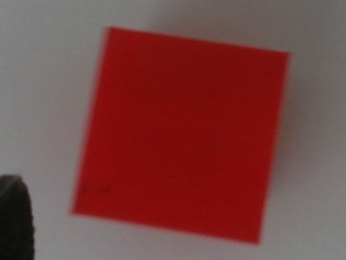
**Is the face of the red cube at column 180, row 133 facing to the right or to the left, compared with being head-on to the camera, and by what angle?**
3 degrees left.

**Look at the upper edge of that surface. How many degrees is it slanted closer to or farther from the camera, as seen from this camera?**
0 degrees.

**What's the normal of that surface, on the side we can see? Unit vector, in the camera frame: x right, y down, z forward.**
(-0.06, -0.01, -1.00)

